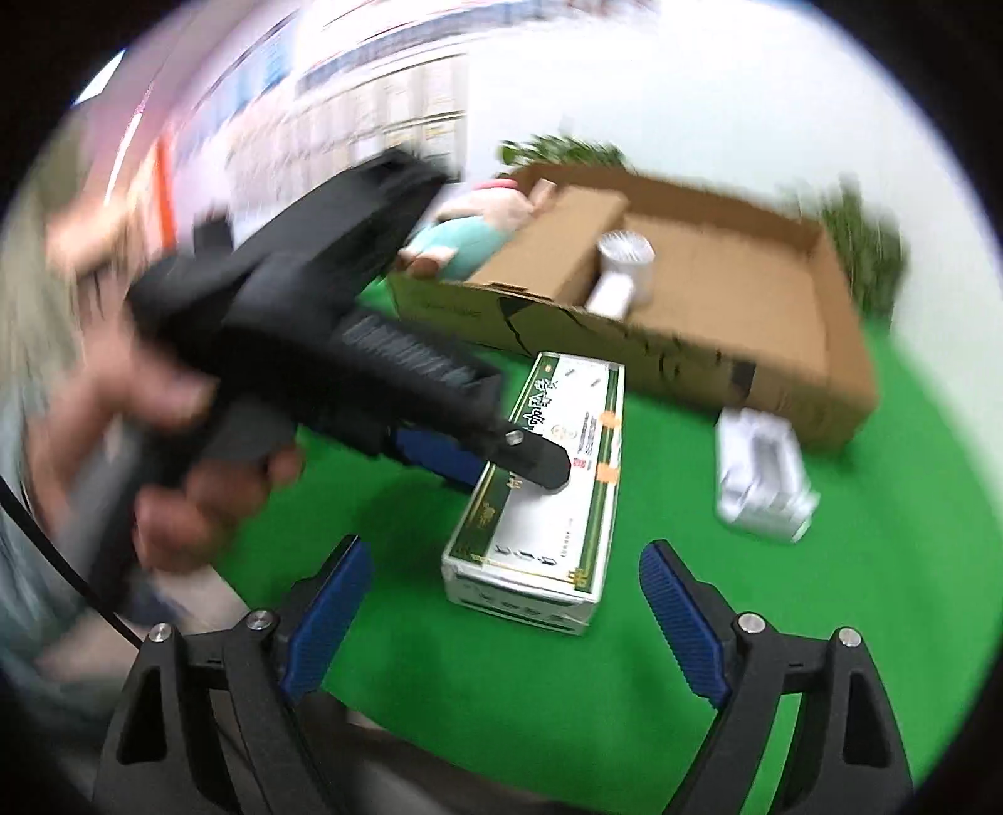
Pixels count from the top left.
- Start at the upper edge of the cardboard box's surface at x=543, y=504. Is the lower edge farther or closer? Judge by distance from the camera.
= closer
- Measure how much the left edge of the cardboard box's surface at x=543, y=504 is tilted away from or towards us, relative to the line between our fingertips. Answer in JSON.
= {"direction": "none", "degrees": 0}
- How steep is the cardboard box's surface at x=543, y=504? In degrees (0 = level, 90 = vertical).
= 3°
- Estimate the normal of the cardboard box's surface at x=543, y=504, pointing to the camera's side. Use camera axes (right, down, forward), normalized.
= x=0.01, y=-0.78, z=-0.62
